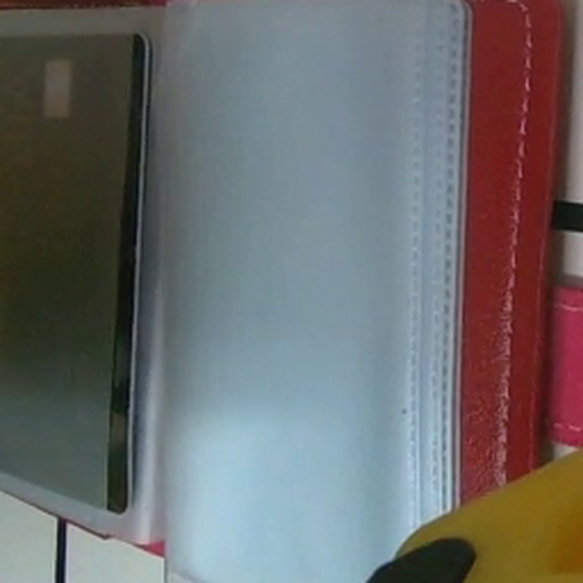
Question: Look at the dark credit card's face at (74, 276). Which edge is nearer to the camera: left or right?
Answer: right

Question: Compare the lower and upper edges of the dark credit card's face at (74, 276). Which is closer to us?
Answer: upper

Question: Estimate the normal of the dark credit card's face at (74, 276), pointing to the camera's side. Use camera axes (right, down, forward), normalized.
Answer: (-0.81, 0.12, -0.57)

